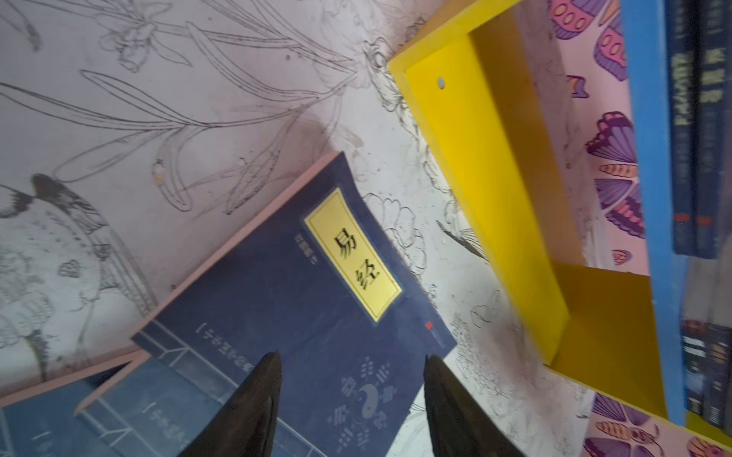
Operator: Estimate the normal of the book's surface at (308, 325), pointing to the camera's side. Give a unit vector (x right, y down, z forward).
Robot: (0.66, 0.04, -0.75)
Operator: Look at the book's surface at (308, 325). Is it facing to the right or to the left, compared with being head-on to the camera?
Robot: To the right
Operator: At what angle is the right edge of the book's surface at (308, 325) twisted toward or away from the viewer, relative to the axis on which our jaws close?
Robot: Away from the viewer by 37°
